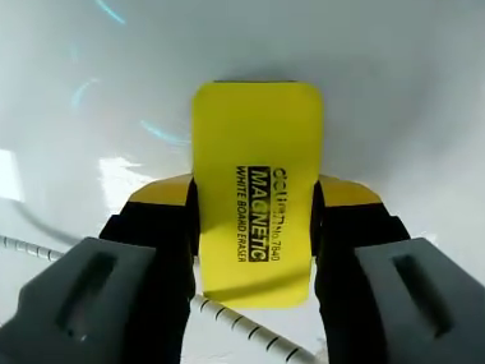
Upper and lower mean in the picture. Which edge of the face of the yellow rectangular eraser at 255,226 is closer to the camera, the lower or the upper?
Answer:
Upper
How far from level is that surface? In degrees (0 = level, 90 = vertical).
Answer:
4°
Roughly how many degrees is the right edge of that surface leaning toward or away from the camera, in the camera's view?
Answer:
Toward by 2°
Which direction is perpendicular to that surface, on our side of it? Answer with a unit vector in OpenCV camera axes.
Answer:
[-0.08, 0.38, -0.92]
